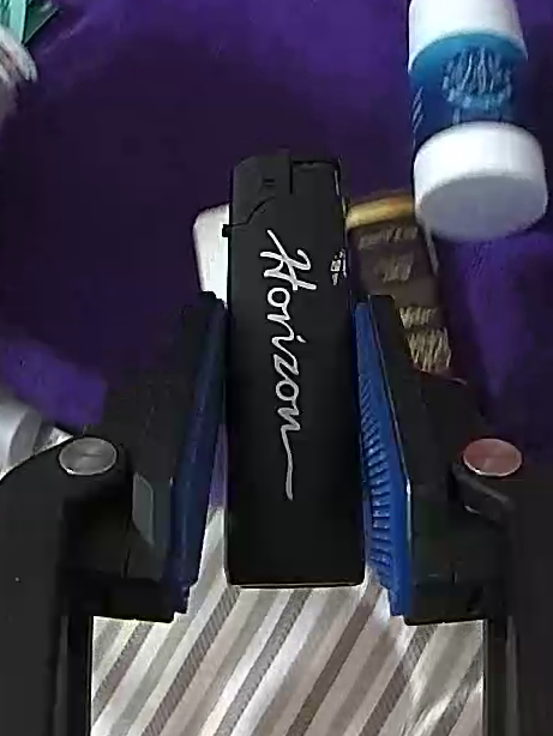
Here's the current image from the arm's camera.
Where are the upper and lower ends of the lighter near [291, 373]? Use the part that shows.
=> [285, 153] and [298, 590]
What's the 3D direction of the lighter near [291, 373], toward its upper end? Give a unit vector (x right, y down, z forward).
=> (-0.02, -0.96, 0.29)
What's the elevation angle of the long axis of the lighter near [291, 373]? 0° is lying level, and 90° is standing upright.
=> 3 degrees
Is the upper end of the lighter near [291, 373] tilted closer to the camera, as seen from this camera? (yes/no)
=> No
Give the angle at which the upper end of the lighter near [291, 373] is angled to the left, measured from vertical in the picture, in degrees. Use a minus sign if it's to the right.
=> 2
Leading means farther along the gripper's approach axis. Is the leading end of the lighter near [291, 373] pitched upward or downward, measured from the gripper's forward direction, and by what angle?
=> Up by 40 degrees
